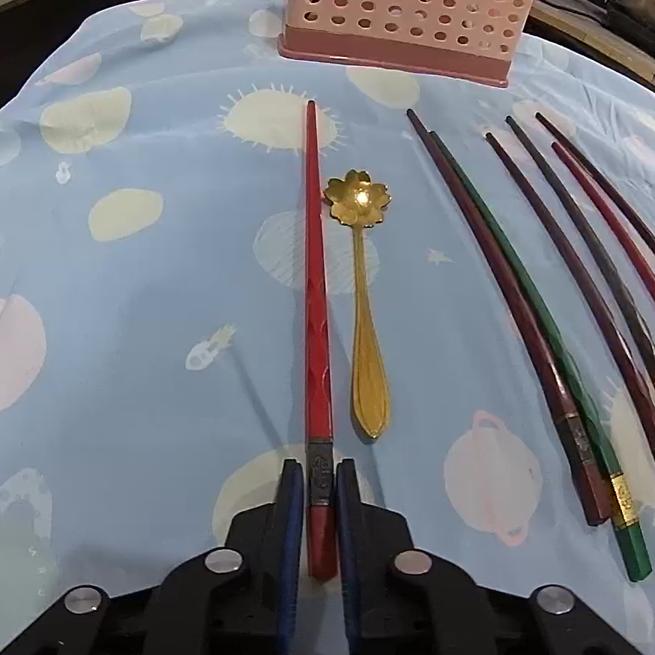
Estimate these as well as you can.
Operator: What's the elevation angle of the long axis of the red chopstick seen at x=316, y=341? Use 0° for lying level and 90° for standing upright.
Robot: 1°
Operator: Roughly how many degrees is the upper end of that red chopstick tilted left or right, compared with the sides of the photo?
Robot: 2° left
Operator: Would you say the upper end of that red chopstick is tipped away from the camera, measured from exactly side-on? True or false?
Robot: true
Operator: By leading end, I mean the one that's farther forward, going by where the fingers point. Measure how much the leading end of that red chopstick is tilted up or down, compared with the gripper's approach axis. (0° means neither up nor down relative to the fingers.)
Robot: 41° up
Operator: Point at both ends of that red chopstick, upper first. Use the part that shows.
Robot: x=310, y=100 and x=323, y=582
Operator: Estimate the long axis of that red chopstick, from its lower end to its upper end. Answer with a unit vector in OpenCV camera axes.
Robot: x=-0.04, y=-0.81, z=0.59
